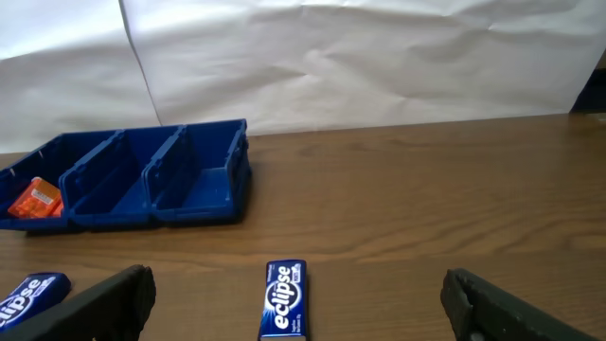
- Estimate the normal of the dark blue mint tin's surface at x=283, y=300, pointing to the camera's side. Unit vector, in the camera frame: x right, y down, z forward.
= (-0.01, -0.87, -0.49)
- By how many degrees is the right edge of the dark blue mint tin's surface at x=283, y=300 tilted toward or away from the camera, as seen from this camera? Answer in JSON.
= {"direction": "toward", "degrees": 3}
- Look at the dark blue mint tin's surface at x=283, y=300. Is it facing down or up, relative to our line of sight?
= up
